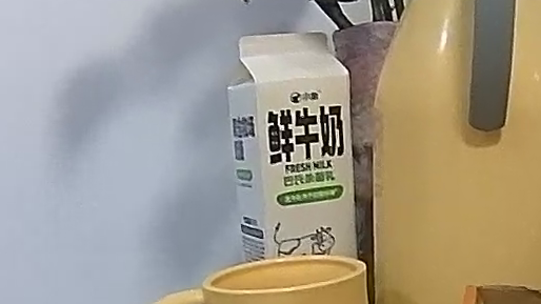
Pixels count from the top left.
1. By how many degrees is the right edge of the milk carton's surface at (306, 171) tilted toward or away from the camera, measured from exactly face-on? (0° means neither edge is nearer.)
away from the camera by 18°
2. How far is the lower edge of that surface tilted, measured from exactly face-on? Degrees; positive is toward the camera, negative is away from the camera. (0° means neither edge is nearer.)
-2
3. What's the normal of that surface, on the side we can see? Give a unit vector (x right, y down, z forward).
[0.26, 0.00, -0.96]
